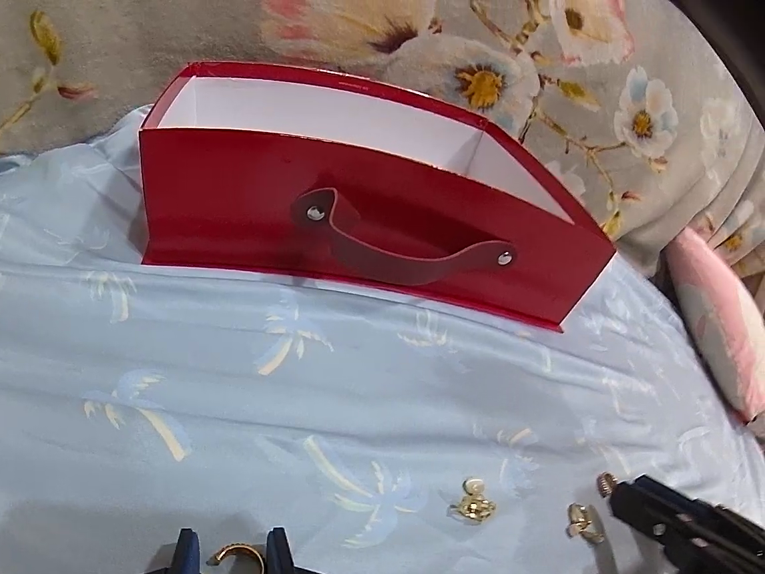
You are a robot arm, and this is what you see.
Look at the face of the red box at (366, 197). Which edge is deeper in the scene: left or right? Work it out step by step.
Normal (right, down, forward): x=0.19, y=0.64, z=-0.75
Result: Right

